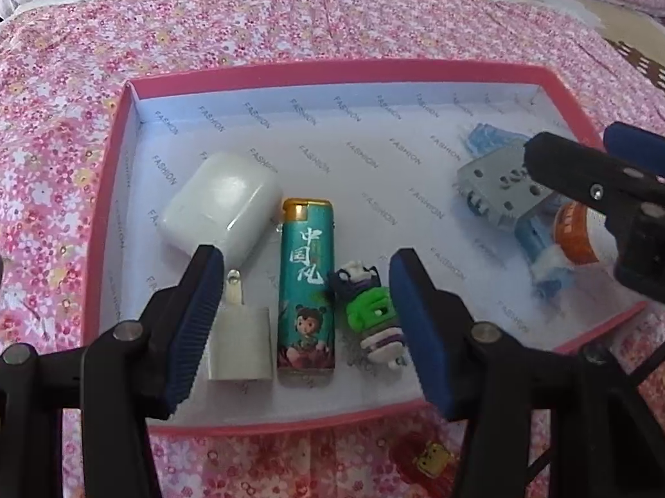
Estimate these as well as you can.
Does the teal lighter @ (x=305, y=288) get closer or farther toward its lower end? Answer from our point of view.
closer

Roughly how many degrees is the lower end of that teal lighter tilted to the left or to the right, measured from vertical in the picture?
to the left by 2°

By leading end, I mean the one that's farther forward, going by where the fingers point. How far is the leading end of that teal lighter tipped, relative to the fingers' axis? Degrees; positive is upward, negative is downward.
37

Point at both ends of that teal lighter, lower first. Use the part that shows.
(x=302, y=377) and (x=308, y=198)

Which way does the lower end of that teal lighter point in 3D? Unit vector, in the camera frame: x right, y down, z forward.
(0.00, 0.92, -0.40)

